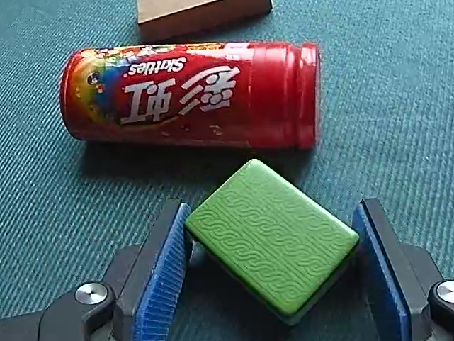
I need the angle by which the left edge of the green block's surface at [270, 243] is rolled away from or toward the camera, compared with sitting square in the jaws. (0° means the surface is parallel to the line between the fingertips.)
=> 3° away
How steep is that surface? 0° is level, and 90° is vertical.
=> 5°
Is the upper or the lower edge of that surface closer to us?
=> lower
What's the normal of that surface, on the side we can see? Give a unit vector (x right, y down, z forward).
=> (-0.14, -0.47, -0.87)
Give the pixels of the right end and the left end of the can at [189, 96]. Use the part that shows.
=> [319, 98] and [59, 94]
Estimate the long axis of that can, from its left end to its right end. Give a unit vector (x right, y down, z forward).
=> (0.97, 0.04, -0.23)
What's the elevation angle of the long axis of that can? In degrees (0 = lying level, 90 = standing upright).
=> 2°
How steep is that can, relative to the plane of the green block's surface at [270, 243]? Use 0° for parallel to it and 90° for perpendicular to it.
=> 3°
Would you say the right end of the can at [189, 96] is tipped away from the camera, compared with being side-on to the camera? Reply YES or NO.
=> NO
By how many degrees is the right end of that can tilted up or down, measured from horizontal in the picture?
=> 1° down
